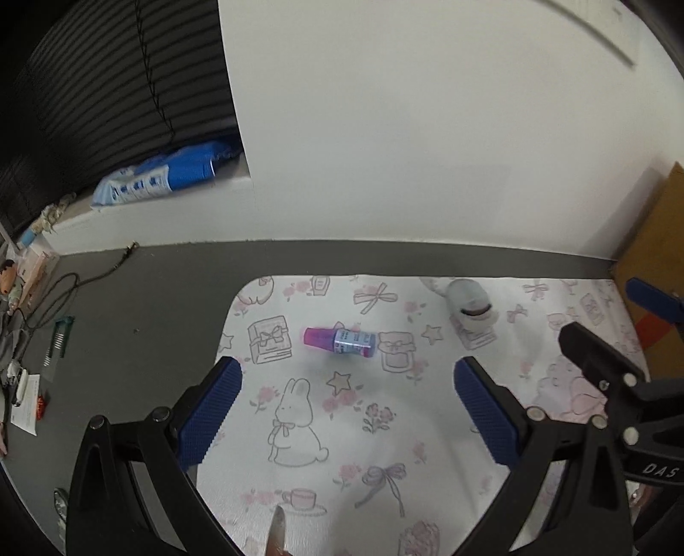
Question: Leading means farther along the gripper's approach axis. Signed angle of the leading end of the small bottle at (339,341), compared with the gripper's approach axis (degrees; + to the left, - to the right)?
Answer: 72

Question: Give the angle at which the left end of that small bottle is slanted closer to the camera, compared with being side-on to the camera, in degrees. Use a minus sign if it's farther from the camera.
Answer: -18

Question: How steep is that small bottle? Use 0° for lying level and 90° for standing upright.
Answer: 10°

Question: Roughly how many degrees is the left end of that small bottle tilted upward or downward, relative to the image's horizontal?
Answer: 8° upward

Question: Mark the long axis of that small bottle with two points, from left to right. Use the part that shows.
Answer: (303,335) and (375,345)

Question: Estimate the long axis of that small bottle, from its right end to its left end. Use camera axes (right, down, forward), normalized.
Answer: x=-0.95, y=-0.07, z=0.31

